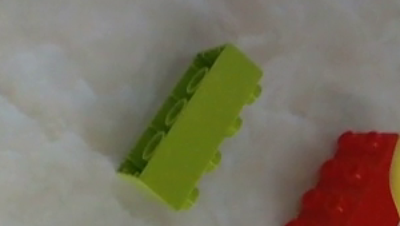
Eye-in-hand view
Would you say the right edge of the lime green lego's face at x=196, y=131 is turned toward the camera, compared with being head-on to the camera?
nope
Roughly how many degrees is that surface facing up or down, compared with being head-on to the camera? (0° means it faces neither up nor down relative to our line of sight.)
0 deg
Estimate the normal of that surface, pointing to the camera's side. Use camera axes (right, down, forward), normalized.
(0.39, -0.04, -0.92)
